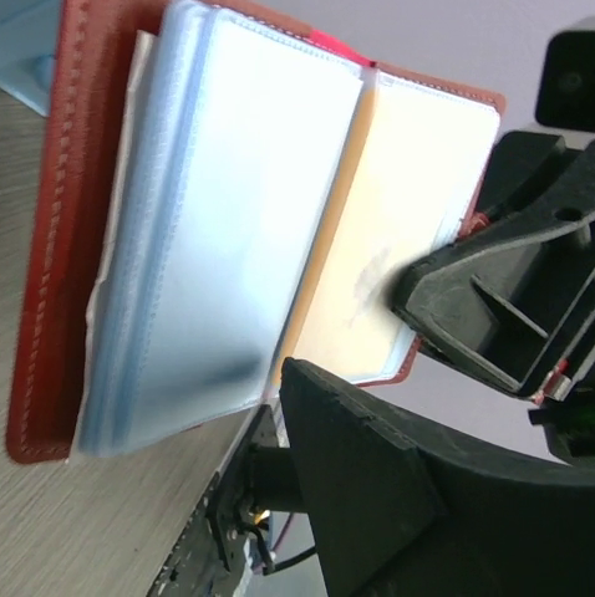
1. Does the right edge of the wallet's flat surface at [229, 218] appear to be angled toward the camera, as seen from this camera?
No
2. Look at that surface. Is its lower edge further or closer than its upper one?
Further
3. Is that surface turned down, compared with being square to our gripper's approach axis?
No
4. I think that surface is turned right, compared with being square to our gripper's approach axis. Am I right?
Yes
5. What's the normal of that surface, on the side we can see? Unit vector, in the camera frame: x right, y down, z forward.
[0.78, 0.37, -0.51]
